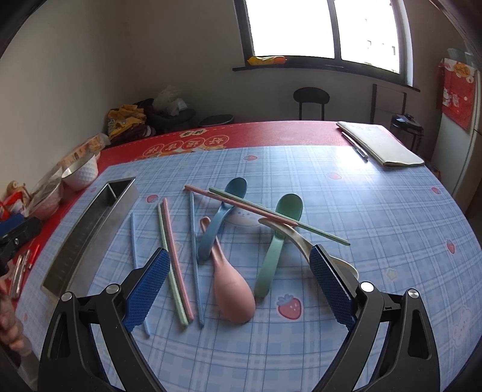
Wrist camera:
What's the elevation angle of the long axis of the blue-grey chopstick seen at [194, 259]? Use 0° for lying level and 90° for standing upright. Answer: 0 deg
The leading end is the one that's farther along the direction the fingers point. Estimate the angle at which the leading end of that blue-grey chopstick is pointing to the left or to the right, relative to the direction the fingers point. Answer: 13 deg to the left
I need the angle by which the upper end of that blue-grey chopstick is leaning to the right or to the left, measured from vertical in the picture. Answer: 5 deg to the left
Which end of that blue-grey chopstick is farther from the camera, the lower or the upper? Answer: the upper end
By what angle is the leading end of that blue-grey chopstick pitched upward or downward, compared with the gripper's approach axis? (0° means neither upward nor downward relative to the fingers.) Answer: 24 deg upward
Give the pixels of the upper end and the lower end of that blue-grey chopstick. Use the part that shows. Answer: [191, 191] and [202, 327]
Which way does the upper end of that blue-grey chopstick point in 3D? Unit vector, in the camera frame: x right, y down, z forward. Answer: (-0.22, -0.59, 0.77)
